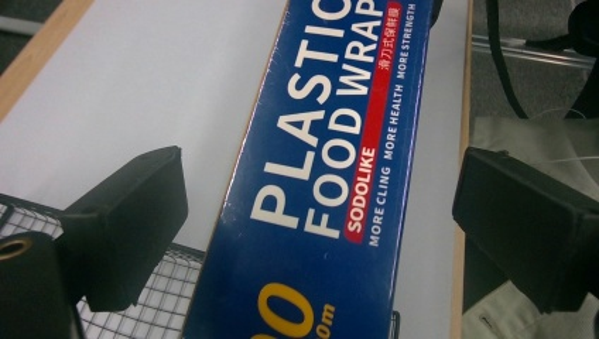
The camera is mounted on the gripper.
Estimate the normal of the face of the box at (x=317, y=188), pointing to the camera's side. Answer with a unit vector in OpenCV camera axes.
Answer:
[-0.10, -0.31, -0.94]
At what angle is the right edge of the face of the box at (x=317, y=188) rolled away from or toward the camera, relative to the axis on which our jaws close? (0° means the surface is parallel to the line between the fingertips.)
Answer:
Toward by 6°.
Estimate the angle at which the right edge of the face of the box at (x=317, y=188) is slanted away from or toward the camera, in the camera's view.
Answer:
Toward by 3°.
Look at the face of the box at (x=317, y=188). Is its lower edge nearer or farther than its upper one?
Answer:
Nearer.
